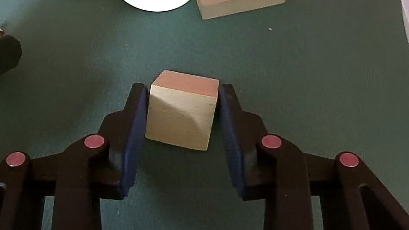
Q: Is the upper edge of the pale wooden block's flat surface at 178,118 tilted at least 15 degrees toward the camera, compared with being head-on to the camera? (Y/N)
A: Y
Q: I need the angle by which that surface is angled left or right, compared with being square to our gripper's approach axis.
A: 9 degrees left
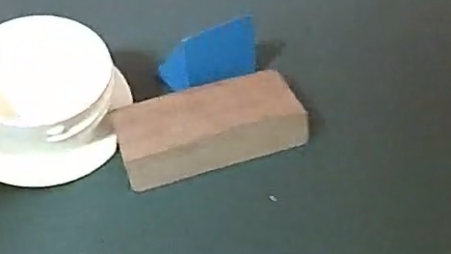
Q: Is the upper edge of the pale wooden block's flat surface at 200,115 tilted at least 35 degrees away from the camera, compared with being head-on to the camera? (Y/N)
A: Y
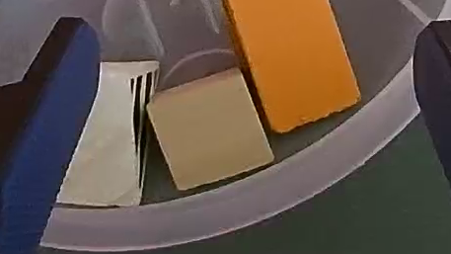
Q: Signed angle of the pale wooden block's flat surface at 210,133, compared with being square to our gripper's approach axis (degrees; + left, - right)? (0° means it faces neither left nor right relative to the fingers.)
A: -3
